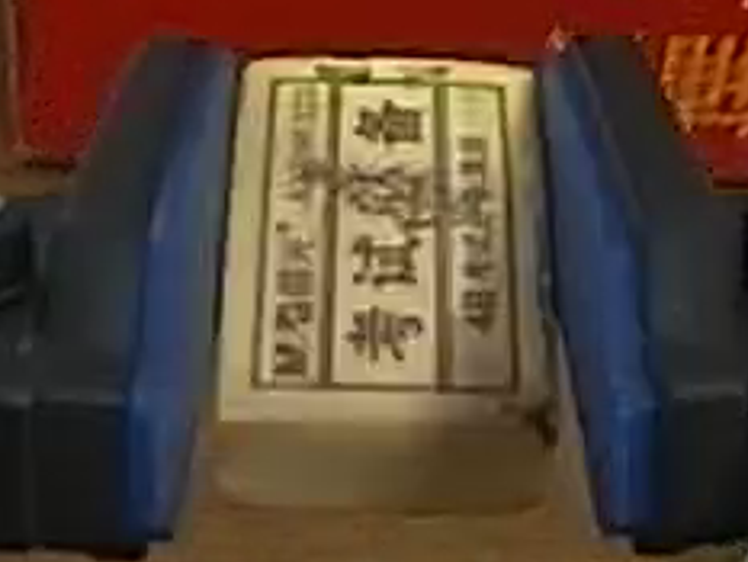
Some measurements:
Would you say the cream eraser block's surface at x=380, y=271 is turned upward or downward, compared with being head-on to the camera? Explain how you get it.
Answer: Normal (right, down, forward): x=0.00, y=-0.48, z=-0.88
Result: Upward.
